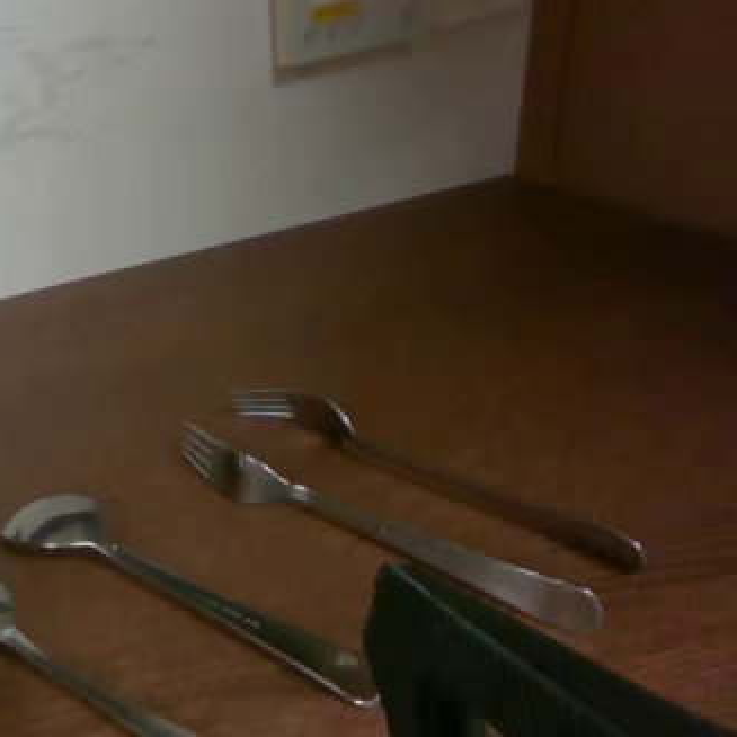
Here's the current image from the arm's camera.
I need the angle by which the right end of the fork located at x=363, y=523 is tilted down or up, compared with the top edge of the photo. 22° down
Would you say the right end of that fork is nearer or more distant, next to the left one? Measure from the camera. nearer
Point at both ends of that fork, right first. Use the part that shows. x=602, y=618 and x=178, y=450
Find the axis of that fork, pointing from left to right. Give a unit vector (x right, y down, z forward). [0.91, 0.24, -0.33]
